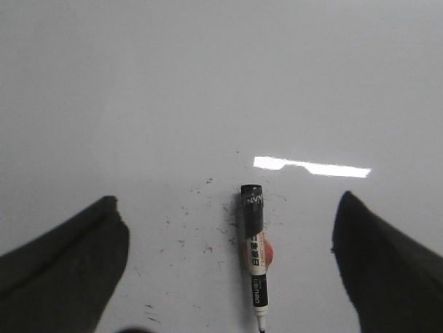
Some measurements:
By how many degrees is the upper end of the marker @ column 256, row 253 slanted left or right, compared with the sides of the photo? Left by 4 deg
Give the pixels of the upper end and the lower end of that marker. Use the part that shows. column 251, row 184 and column 262, row 332
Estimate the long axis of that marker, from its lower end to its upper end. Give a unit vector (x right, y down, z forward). (-0.06, -0.99, 0.08)
